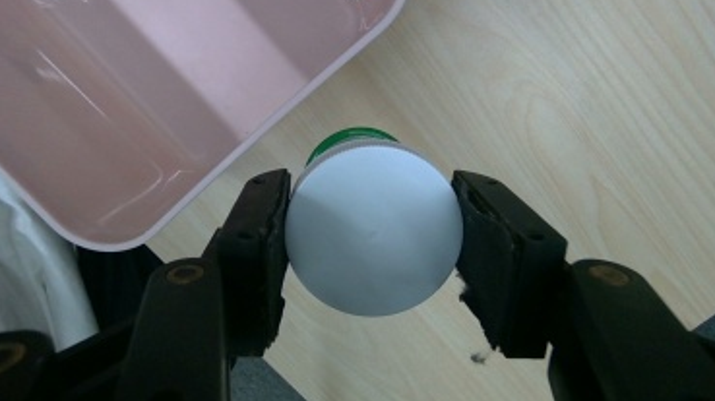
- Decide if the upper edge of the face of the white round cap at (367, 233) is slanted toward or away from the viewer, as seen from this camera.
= toward
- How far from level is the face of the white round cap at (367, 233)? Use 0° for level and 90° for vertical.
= 1 degree
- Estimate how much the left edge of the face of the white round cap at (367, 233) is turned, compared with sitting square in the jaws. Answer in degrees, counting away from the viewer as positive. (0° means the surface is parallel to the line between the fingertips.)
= -1
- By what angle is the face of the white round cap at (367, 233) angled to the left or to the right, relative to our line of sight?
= right by 6 degrees
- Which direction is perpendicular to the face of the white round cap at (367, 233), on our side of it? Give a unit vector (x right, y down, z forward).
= [0.07, 0.24, -0.97]
